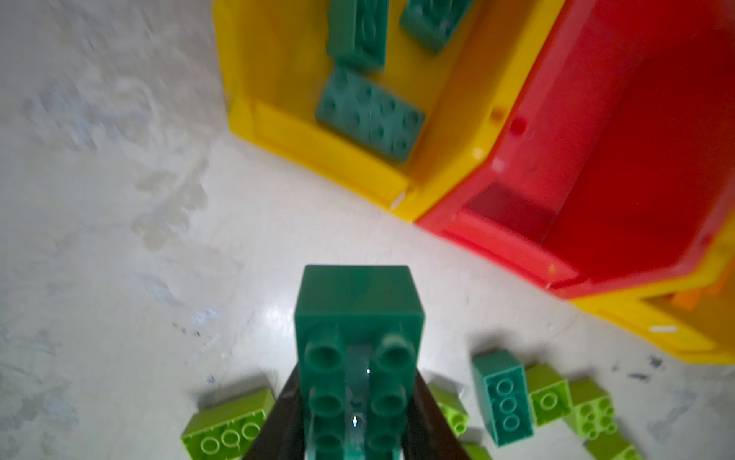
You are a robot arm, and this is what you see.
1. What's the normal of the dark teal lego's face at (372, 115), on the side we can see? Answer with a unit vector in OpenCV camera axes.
[0.10, 0.23, -0.97]
